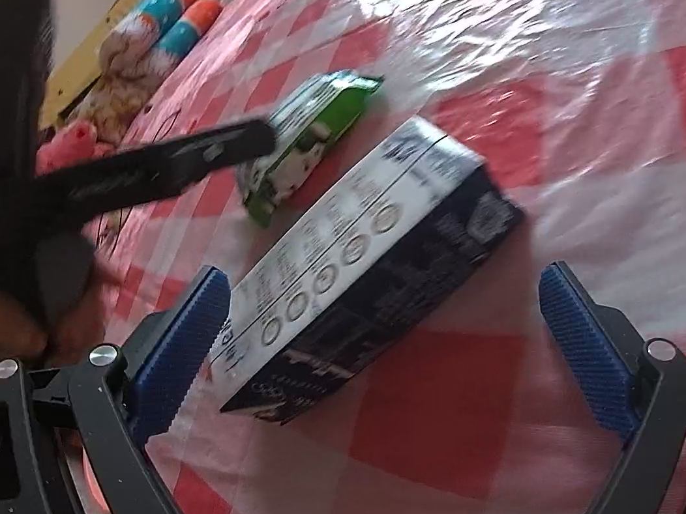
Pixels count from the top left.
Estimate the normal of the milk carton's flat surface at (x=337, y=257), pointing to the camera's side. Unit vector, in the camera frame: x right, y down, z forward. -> [-0.64, -0.43, -0.64]
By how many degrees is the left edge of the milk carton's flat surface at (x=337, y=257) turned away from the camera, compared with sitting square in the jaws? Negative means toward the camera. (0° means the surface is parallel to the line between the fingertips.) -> 35
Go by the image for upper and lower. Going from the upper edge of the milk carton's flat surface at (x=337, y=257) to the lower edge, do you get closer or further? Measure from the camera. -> closer
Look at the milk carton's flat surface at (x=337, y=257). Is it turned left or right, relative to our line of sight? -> left
